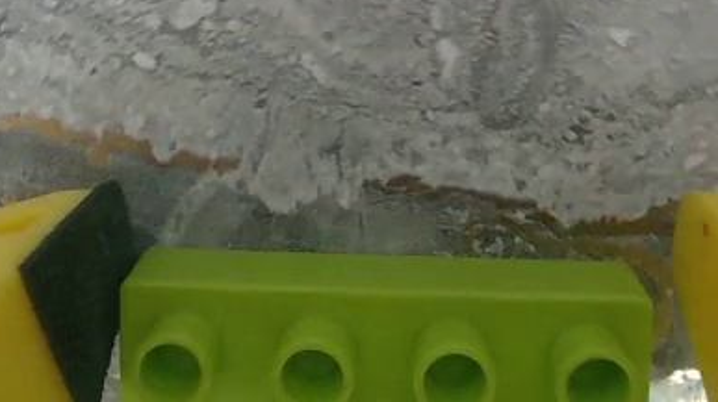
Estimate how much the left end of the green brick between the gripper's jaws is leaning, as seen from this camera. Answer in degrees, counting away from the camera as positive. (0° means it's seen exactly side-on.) 3
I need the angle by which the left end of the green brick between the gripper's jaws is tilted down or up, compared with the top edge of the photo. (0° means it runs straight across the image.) up by 2°
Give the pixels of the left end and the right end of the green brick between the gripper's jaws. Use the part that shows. (119, 311) and (655, 330)
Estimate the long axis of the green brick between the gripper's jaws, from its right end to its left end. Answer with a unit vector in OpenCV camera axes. x=-1.00, y=-0.03, z=0.08
